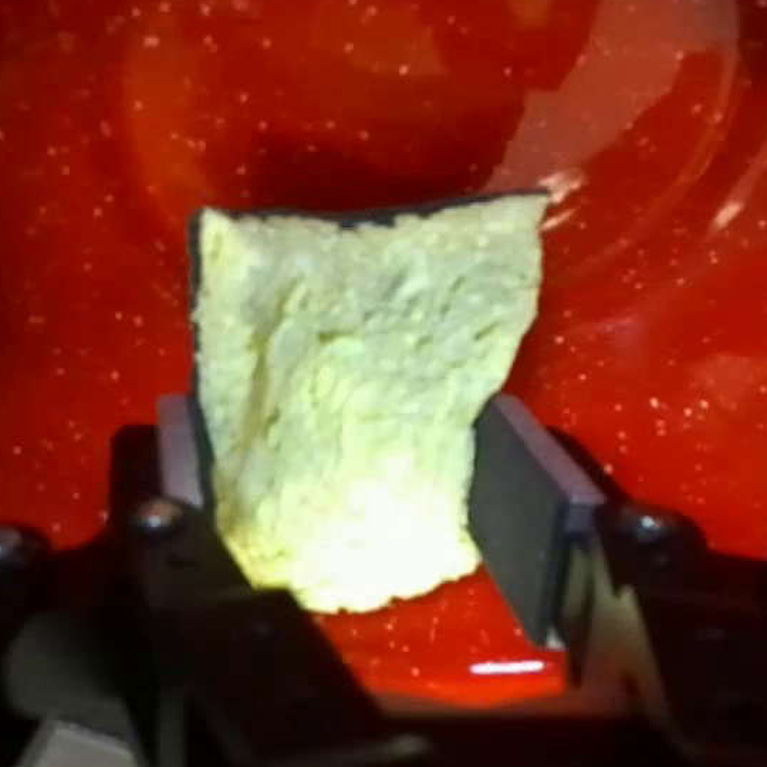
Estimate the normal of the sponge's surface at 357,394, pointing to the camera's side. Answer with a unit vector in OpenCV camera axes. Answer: x=0.35, y=0.33, z=-0.88
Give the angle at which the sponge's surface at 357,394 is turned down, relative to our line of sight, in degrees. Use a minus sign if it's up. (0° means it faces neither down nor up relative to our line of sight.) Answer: 21
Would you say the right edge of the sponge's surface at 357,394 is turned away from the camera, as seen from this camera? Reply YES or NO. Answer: YES
